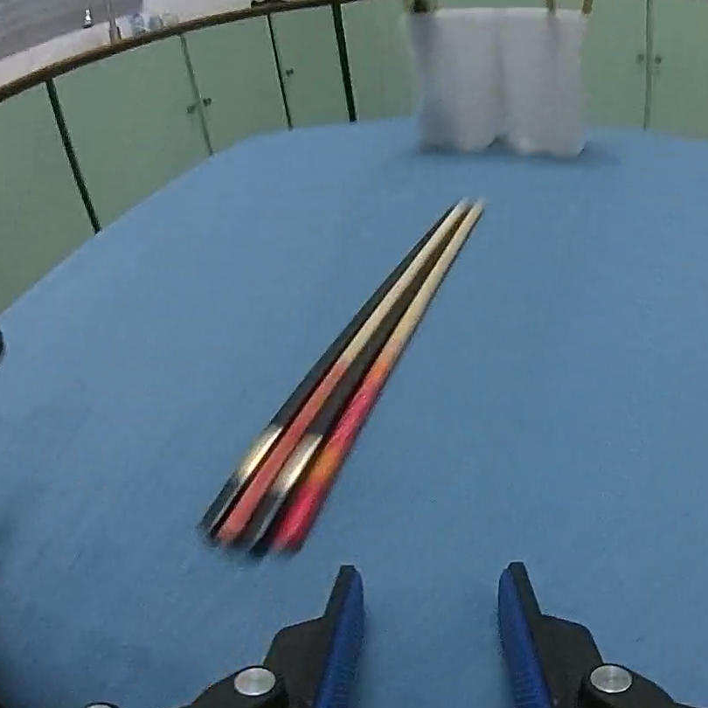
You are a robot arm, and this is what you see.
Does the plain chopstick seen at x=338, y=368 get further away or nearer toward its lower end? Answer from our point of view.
nearer

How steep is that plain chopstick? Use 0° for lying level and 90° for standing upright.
1 deg

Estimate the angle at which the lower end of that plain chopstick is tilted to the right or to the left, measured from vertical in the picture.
left by 36 deg

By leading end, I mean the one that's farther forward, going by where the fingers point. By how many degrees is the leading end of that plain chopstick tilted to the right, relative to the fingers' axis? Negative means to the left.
22

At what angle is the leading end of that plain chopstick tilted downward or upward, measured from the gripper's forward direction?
up by 32 deg

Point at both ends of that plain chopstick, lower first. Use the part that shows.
x=219, y=542 and x=467, y=202

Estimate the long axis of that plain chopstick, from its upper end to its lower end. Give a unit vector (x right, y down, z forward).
(-0.42, 0.58, -0.69)

